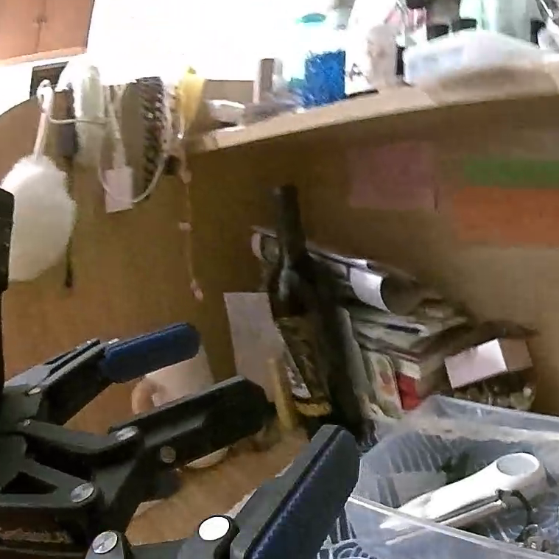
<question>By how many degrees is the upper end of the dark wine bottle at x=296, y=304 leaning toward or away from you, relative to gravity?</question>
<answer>13° away</answer>
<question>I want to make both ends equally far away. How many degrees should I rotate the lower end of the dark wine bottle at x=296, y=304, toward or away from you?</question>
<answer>turn it 4° toward me</answer>
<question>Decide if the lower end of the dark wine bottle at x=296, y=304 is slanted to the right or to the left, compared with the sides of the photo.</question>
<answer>right</answer>
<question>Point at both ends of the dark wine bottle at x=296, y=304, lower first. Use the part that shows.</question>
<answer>x=319, y=421 and x=285, y=185</answer>
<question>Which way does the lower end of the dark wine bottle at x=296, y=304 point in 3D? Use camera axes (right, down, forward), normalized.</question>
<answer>x=0.14, y=0.99, z=0.00</answer>
